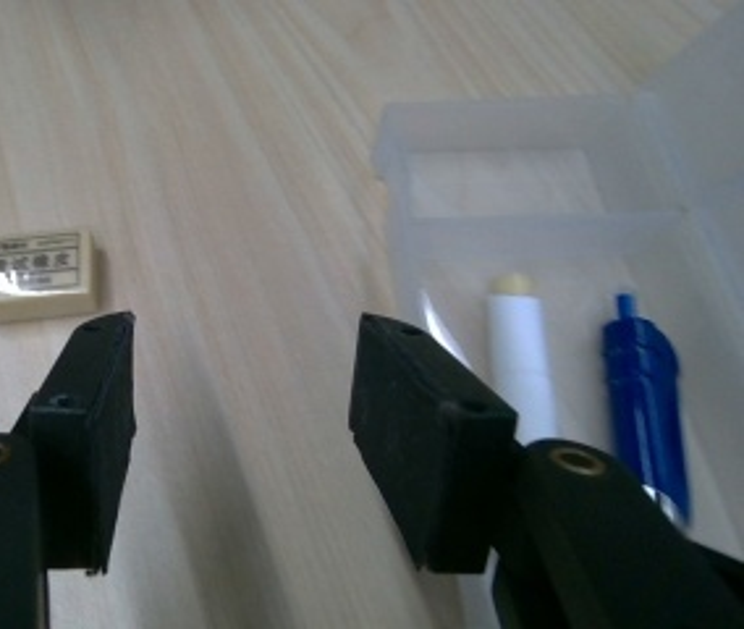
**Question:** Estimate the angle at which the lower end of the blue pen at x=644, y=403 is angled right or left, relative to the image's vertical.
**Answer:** right by 11°

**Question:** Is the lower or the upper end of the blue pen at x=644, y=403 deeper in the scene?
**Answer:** the upper end

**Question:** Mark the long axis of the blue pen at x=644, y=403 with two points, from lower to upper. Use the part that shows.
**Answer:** x=667, y=521 and x=623, y=294

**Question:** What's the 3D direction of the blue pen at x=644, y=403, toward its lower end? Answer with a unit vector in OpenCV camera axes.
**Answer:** x=-0.01, y=0.90, z=-0.43

